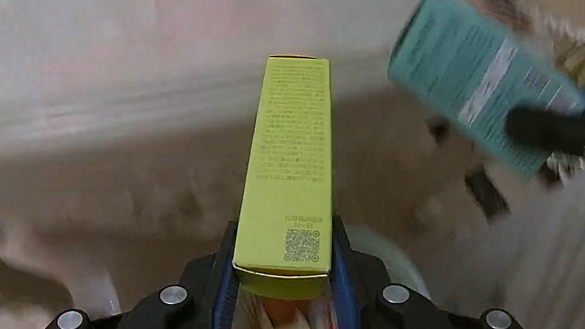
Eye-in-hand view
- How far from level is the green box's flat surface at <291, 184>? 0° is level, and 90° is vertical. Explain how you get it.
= Normal (right, down, forward): [0.03, -0.58, -0.82]
Up: [0.11, -0.61, -0.79]
Result: 5 deg
